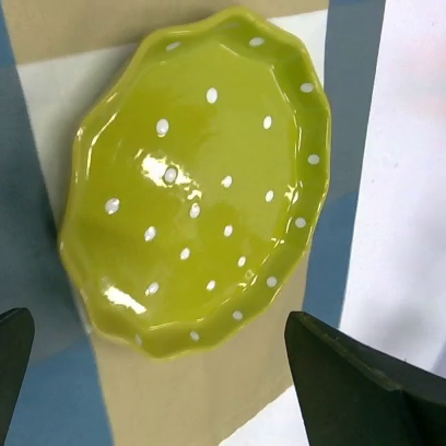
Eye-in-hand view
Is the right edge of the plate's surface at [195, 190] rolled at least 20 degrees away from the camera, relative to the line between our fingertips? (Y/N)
Y
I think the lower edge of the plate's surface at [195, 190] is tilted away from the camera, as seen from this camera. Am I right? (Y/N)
Y
